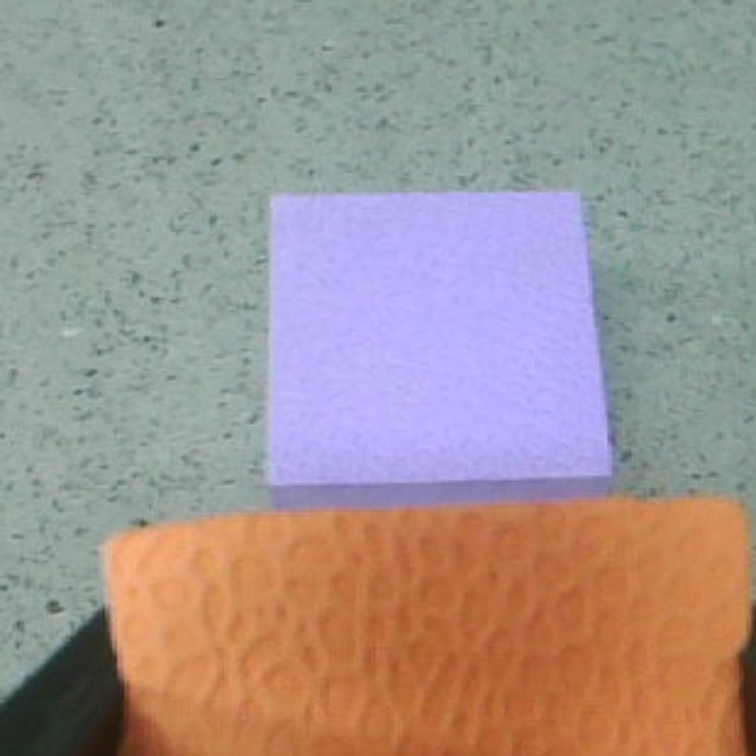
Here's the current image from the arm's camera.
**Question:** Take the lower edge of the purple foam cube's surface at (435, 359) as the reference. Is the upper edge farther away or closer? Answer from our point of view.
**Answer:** Farther away.

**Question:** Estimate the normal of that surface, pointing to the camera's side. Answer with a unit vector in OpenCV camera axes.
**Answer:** [-0.01, -0.47, -0.88]

